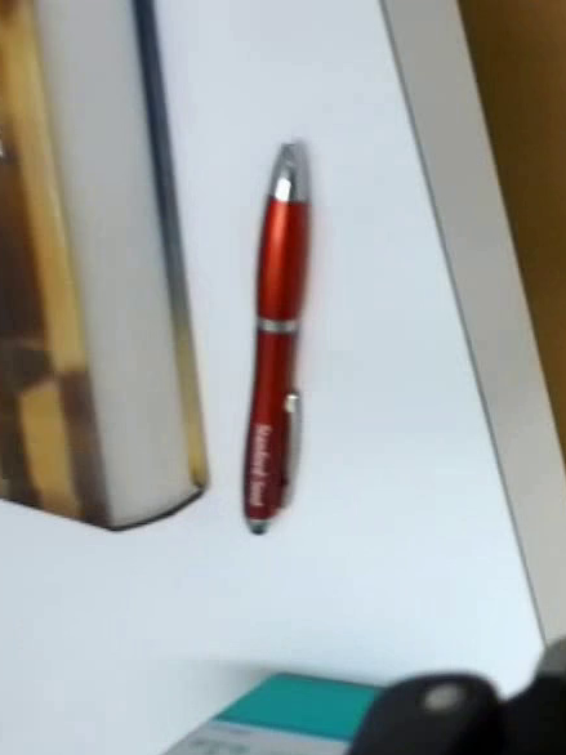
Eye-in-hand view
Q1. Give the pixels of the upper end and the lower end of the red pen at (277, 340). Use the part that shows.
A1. (291, 140) and (263, 534)

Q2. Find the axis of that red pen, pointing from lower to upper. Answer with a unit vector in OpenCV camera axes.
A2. [0.08, -0.90, -0.43]

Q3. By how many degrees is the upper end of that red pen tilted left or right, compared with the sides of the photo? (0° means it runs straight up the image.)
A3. 4 degrees right

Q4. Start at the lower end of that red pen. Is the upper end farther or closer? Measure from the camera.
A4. Closer

